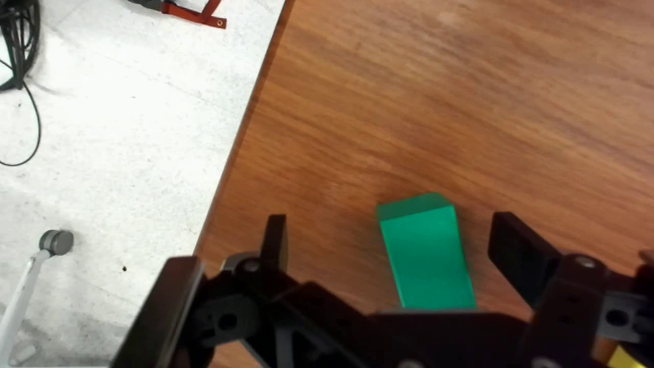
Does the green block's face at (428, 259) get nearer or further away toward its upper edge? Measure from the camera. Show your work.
Normal (right, down, forward): [-0.17, 0.10, -0.98]
Result: nearer

